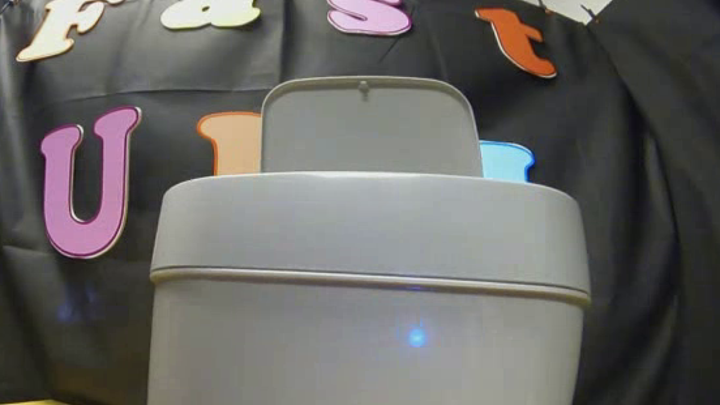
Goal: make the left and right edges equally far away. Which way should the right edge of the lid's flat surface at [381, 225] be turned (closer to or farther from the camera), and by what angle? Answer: turn it closer to the camera by 6°
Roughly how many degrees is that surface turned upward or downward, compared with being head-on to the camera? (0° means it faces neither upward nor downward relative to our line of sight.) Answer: upward by 13°
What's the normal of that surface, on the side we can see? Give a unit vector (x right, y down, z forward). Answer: [0.05, -0.29, -0.96]
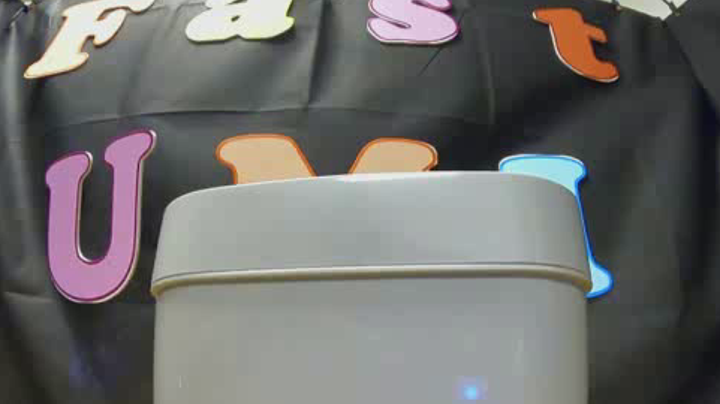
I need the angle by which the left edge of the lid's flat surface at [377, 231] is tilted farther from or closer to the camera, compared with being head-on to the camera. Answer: farther from the camera by 2°
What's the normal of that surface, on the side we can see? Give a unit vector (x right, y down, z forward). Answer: [-0.07, -0.40, -0.91]
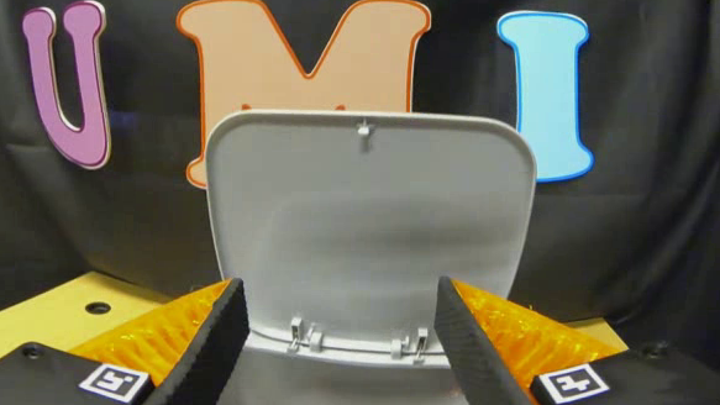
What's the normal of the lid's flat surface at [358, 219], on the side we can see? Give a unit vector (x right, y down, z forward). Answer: [-0.18, 0.45, -0.88]
